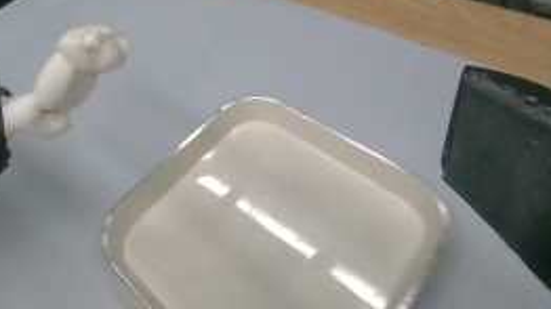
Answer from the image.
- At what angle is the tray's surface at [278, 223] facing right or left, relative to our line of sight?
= Left by 3 degrees.
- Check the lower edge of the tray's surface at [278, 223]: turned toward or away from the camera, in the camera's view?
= Toward.
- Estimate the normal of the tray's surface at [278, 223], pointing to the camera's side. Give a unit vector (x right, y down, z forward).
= x=-0.06, y=-0.58, z=-0.81
